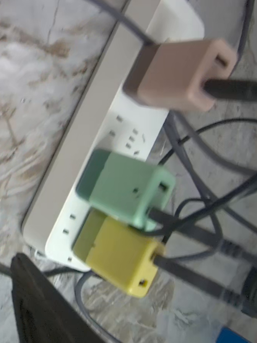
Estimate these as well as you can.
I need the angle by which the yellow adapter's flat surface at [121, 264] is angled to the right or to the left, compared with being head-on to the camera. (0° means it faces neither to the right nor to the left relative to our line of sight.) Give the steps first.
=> Normal (right, down, forward): (-0.33, -0.20, -0.92)
Result: To the left by 21°.
